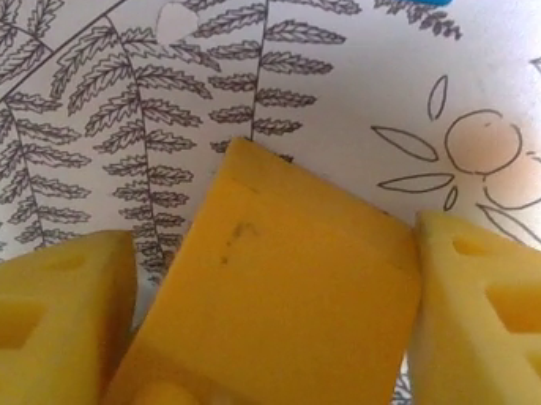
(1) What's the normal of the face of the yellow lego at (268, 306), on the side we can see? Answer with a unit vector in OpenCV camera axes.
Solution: [0.14, -0.09, -0.99]
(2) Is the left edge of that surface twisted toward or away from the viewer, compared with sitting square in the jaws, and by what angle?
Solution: Toward by 7 deg.
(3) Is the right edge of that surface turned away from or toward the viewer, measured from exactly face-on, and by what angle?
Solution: Away by 8 deg.
